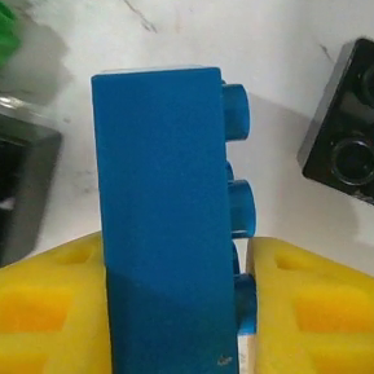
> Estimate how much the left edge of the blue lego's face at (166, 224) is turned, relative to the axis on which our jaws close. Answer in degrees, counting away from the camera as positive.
-5
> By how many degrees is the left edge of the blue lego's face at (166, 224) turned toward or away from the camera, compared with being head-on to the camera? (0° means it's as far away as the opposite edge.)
3° toward.
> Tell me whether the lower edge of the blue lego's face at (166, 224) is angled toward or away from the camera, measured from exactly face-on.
Away.
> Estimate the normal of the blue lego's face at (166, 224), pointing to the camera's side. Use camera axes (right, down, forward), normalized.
(0.09, 0.23, -0.97)
